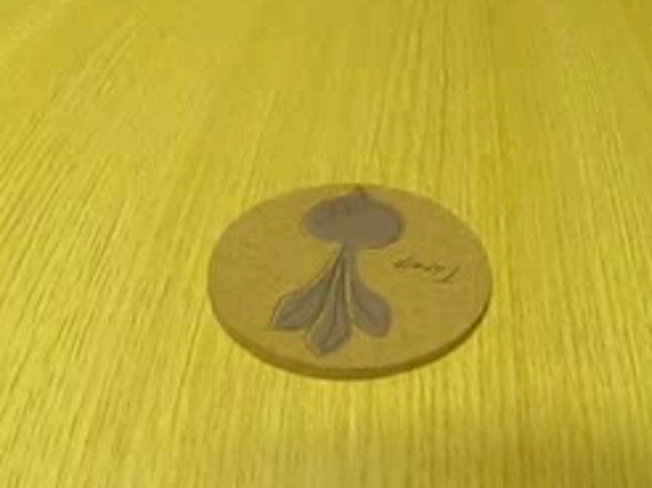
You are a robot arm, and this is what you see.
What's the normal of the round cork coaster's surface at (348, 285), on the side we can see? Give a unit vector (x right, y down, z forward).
x=-0.01, y=-0.75, z=-0.66
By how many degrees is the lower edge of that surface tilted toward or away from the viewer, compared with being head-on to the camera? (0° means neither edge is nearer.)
45° toward
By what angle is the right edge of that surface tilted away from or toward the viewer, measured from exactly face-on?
1° away
